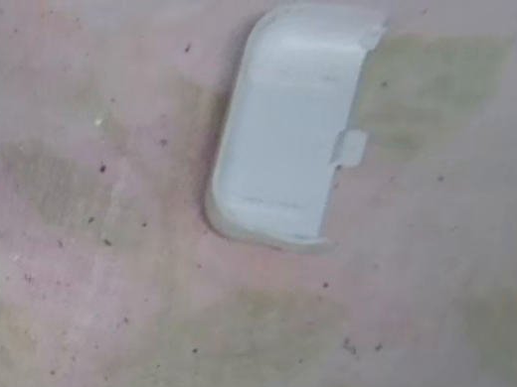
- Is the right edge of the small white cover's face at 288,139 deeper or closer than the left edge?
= Deeper.
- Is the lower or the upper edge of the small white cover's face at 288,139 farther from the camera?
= The upper edge.
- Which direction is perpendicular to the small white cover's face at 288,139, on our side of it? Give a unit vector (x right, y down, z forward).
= (0.37, -0.50, -0.78)
